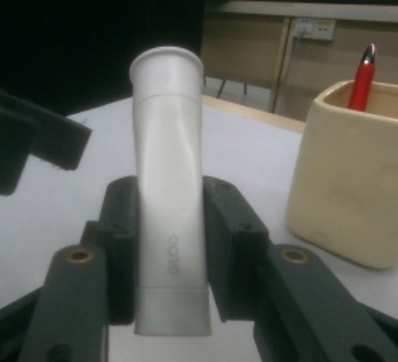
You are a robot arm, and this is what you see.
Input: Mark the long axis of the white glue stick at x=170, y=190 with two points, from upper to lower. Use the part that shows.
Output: x=166, y=47 and x=173, y=335
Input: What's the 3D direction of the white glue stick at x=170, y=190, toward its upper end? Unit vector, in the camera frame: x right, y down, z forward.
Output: (-0.05, -0.96, 0.27)
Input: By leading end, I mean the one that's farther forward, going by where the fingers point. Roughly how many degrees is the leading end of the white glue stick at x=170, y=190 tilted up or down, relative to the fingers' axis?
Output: 56° up
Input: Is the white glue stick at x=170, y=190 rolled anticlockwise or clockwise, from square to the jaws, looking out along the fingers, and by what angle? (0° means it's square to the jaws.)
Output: 0°
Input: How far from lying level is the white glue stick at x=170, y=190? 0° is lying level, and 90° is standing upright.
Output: 43°
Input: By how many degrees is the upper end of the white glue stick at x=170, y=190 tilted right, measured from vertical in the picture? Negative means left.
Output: -2
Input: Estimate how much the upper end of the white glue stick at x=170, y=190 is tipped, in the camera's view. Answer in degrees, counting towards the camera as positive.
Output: -17
